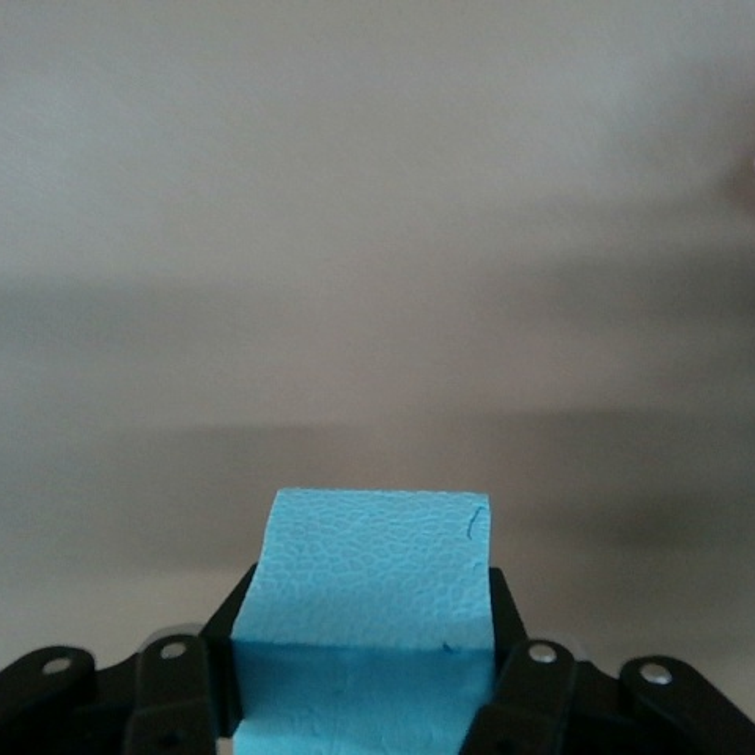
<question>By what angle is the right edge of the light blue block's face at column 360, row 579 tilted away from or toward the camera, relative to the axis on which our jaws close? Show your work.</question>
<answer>Normal (right, down, forward): x=-0.02, y=-0.88, z=-0.47
Line between the fingertips: x=1.00, y=-0.02, z=-0.06
Result: 2 degrees away</answer>
